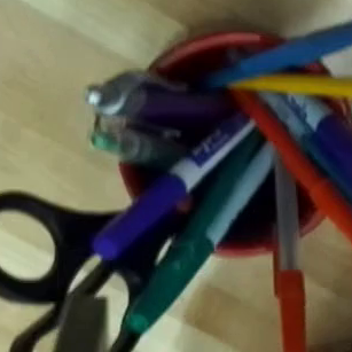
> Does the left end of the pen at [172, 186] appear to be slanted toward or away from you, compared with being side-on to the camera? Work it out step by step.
Ends: left [98, 256]; right [247, 116]
Axis, right to left (right, down, forward): (-0.59, 0.54, -0.60)
Result: Toward me.
